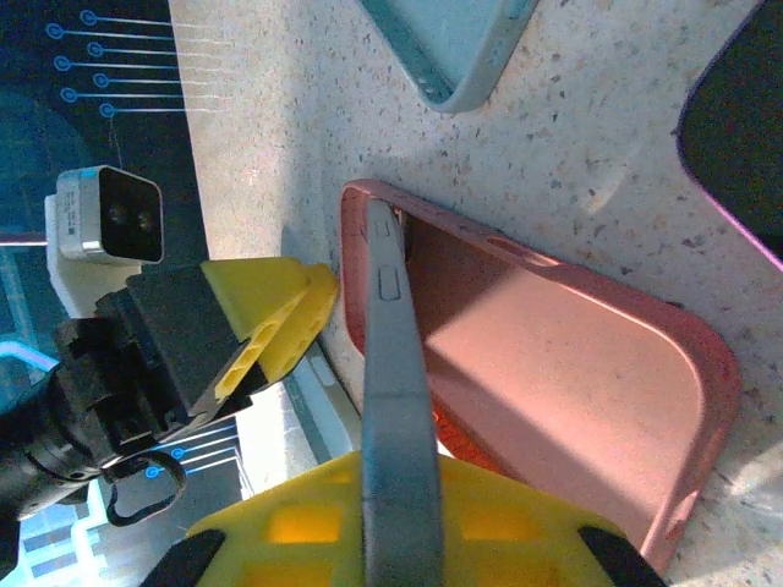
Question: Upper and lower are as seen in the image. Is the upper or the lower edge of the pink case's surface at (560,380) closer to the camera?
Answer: The upper edge

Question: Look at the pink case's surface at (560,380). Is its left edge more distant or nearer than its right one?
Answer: More distant

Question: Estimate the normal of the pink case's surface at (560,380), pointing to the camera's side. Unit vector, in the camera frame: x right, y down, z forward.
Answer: x=-0.86, y=0.19, z=-0.47

